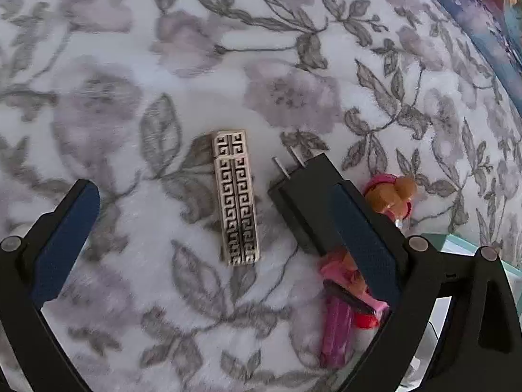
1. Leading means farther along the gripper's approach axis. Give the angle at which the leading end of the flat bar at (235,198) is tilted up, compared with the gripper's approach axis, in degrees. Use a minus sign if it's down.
58
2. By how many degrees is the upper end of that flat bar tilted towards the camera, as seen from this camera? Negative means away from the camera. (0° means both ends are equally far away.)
2
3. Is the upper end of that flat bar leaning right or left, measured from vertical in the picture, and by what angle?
5° left.
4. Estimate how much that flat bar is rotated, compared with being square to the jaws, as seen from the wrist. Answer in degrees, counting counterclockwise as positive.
5
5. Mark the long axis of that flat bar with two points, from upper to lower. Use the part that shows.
(229,130) and (241,265)
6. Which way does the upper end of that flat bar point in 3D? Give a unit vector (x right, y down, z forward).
[-0.10, -0.99, -0.04]
